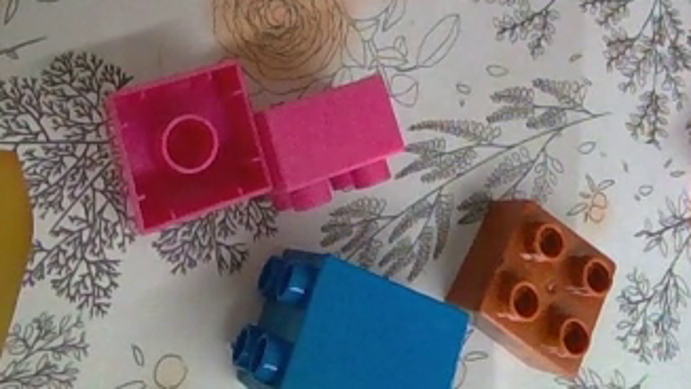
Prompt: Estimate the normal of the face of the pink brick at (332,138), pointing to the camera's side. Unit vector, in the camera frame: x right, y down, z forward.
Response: [0.35, -0.05, -0.94]

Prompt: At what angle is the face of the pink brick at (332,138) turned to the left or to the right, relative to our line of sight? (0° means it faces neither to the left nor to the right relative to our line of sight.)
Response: to the right by 20°

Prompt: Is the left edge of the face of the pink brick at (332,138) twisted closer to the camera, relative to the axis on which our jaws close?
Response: yes

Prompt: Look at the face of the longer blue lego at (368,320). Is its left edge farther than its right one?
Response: no

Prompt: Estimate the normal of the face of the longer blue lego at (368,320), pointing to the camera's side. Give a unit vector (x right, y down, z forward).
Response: [0.34, -0.02, -0.94]

